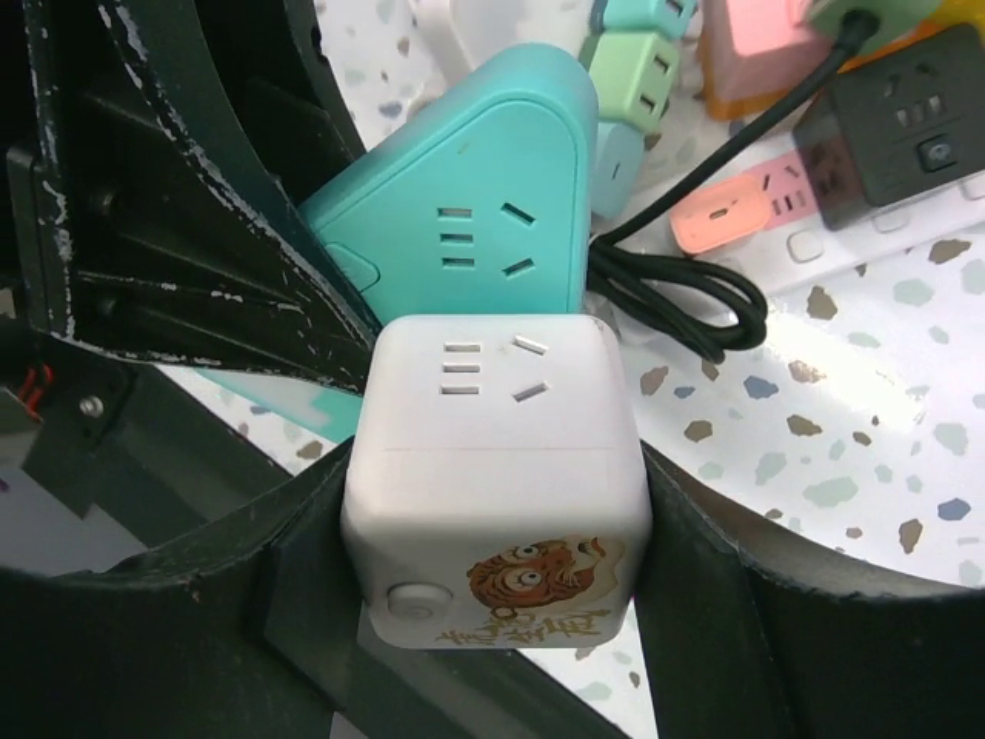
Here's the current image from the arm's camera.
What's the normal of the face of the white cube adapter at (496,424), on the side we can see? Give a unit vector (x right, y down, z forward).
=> (-0.02, -0.74, -0.67)
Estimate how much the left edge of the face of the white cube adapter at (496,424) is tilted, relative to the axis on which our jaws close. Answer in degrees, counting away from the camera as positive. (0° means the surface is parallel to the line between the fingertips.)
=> 0
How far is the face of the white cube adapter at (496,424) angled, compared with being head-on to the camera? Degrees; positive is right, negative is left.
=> -1
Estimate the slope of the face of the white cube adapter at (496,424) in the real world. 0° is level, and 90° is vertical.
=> 50°
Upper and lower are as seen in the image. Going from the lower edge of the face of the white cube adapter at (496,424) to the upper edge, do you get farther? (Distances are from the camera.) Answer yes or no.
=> Yes
